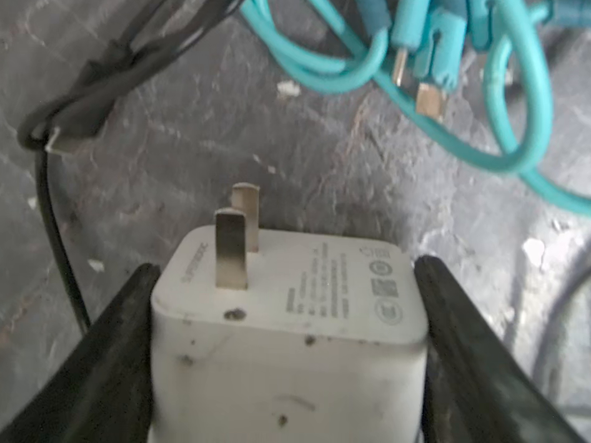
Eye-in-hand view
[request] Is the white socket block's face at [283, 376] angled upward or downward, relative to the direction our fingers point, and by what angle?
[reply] up by 23°
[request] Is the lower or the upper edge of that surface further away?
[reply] lower
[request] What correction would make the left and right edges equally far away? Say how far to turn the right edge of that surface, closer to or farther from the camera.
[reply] turn it farther from the camera by 8°
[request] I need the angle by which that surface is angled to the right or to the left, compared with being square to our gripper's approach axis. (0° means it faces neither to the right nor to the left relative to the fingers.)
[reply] left by 7°
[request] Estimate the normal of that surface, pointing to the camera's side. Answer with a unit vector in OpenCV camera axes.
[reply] x=-0.08, y=0.41, z=-0.91
